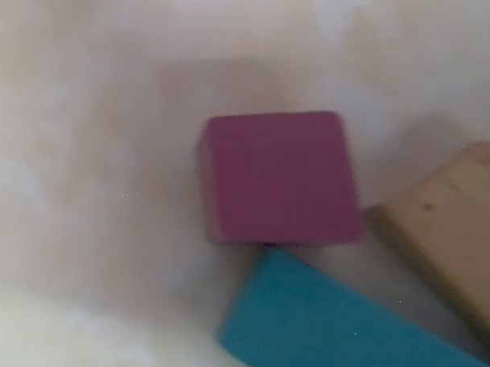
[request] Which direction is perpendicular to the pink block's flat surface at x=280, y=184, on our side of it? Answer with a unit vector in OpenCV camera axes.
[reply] (0.14, -0.15, -0.98)
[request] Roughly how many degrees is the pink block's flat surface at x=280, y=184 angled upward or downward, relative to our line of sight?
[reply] 9° upward
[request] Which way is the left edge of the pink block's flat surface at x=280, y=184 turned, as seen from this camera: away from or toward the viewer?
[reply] toward the viewer
